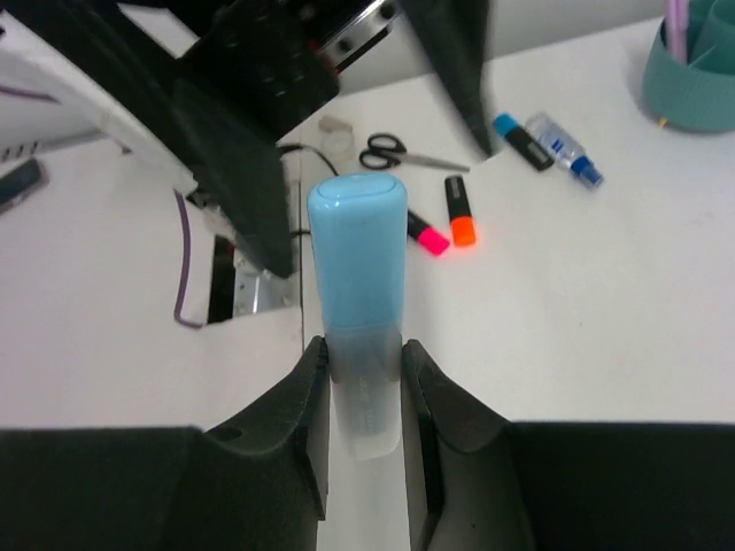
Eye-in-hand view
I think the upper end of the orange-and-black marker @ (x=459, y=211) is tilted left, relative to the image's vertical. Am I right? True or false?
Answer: True
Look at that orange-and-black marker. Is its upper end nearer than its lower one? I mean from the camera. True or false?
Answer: False
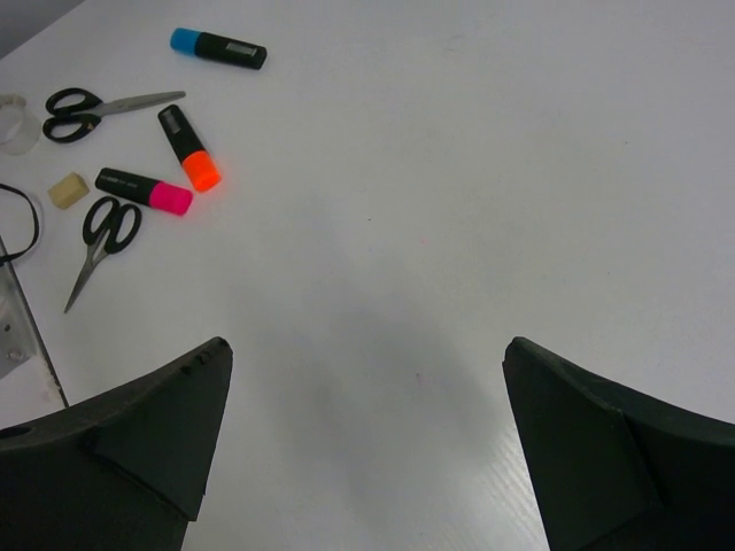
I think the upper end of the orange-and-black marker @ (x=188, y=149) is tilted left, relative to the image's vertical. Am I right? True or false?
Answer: True
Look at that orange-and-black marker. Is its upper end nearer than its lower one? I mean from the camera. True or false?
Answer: False
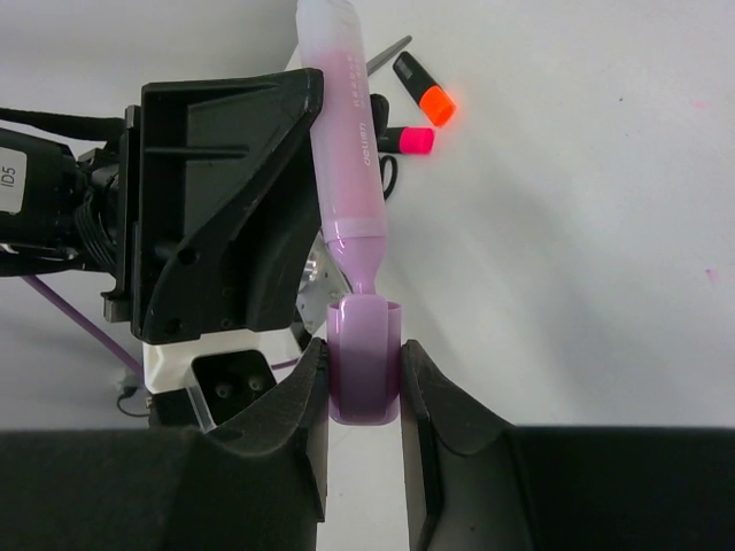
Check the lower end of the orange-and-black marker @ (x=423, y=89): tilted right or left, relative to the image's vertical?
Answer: Right
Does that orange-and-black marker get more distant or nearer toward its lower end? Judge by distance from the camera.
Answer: Nearer
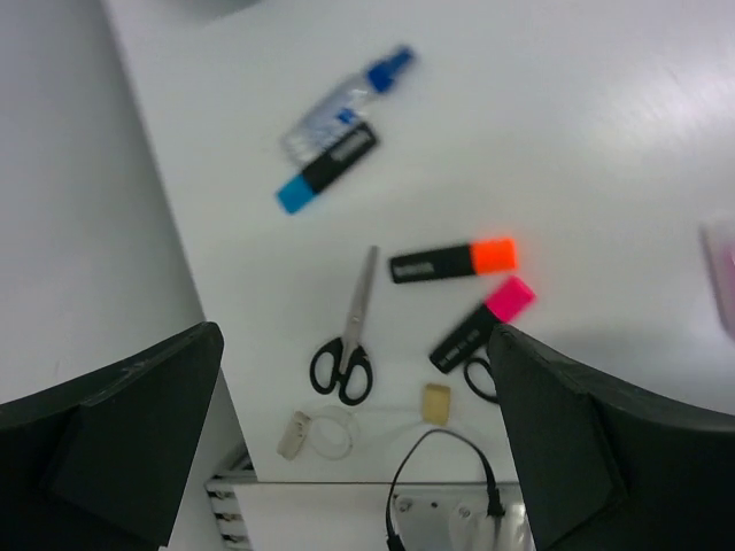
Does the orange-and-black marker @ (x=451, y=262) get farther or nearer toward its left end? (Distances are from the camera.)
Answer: Farther
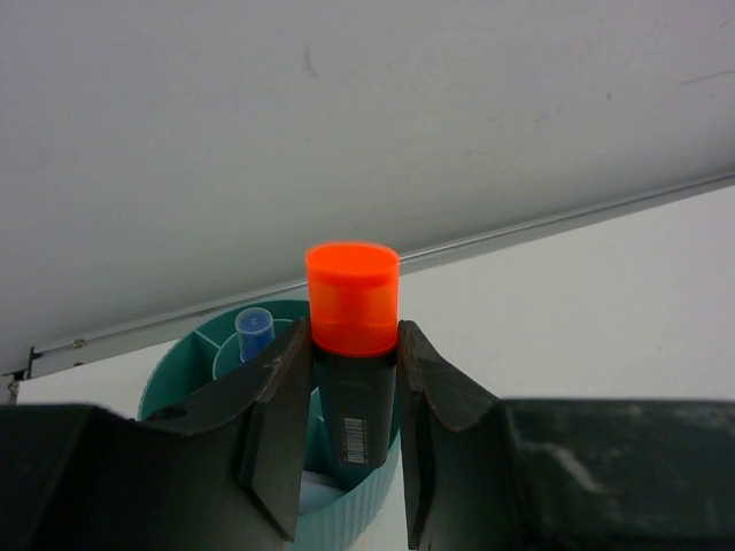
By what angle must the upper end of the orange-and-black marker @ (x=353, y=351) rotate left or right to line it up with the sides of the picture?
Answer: Turn it 3 deg right
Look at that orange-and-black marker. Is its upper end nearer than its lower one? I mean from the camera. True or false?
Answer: True
